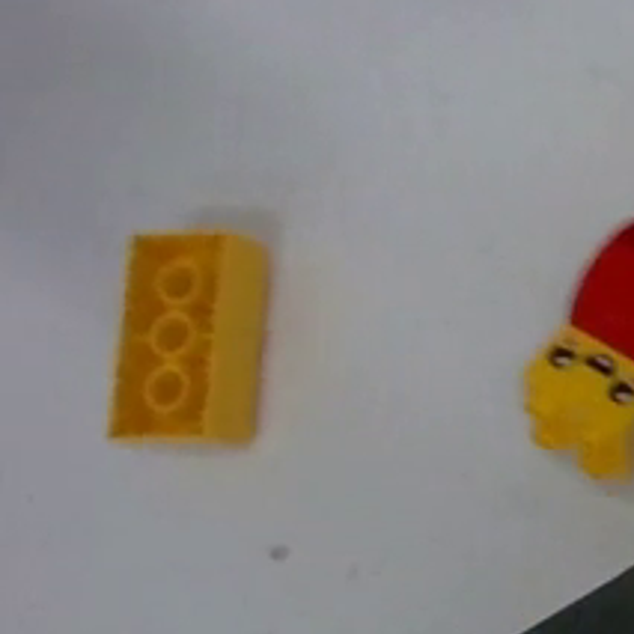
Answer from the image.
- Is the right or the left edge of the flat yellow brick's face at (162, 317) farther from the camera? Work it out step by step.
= Normal (right, down, forward): x=-0.46, y=-0.19, z=-0.87
Result: the left edge
